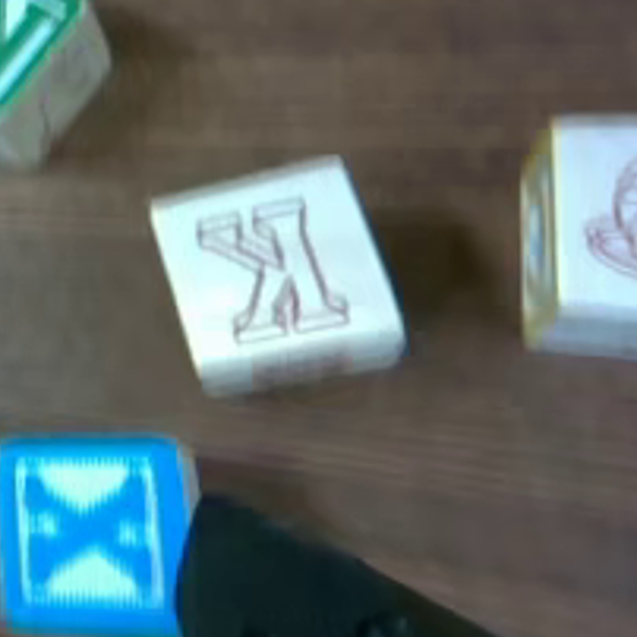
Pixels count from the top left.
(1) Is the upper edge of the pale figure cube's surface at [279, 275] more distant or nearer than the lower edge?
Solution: More distant
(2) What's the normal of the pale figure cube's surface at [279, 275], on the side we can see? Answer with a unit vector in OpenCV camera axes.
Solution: (0.00, -0.16, -0.99)
